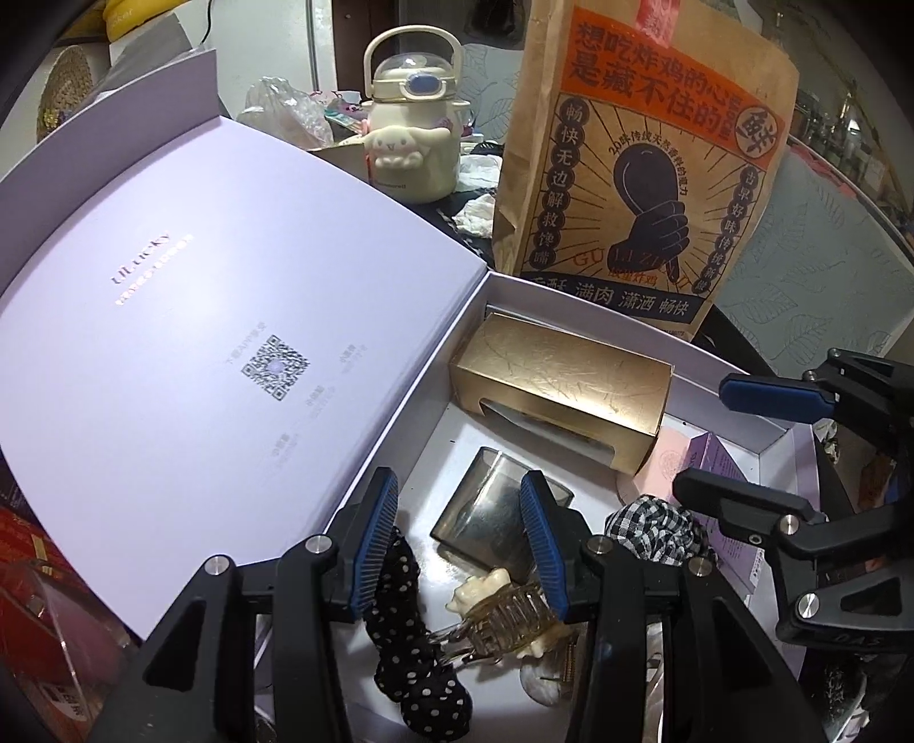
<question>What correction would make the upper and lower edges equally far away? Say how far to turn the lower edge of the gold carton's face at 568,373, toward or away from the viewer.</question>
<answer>Turn it 42 degrees away from the viewer.</answer>
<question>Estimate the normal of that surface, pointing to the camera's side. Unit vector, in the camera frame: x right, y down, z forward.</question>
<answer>[-0.16, -0.67, -0.72]</answer>
